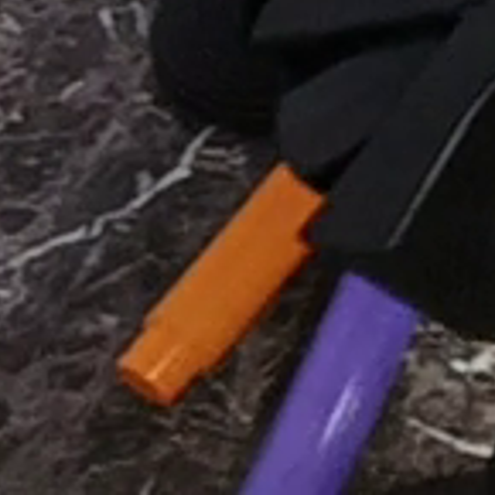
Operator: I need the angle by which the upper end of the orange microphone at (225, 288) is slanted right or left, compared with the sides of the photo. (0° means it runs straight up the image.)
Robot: Right by 40°
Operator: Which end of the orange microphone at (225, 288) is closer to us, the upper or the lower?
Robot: The lower end
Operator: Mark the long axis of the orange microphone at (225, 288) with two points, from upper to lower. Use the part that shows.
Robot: (309, 184) and (138, 391)
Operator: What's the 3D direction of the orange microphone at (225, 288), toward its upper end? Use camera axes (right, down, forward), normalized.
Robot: (0.57, -0.73, 0.38)
